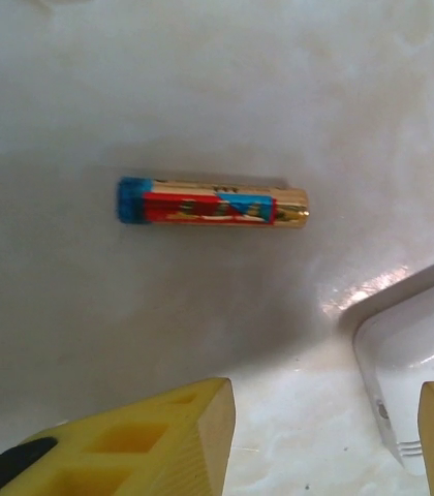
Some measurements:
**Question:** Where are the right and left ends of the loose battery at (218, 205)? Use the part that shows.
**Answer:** (309, 210) and (116, 199)

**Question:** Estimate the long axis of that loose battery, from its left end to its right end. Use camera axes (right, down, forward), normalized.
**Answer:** [0.99, 0.02, 0.14]

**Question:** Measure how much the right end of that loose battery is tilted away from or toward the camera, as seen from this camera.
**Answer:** away from the camera by 9°

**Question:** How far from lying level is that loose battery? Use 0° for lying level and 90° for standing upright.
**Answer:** 0°

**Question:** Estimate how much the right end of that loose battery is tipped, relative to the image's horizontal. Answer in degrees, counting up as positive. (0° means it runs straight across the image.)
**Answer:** -3

